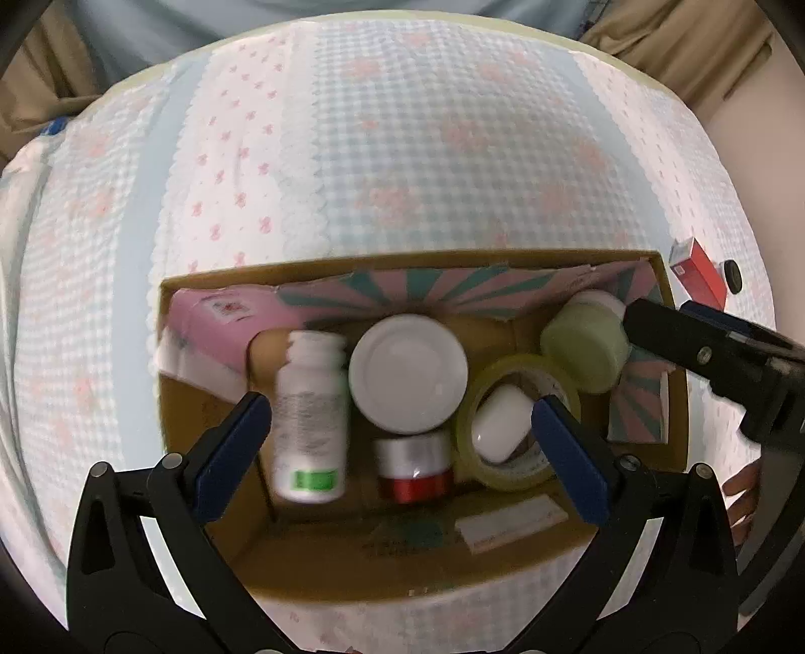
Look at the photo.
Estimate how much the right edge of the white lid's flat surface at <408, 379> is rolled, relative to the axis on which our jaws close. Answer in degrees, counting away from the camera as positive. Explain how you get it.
Normal (right, down, forward): x=0.05, y=-0.07, z=-1.00
Line between the fingertips: x=1.00, y=0.01, z=0.01
Result: 2
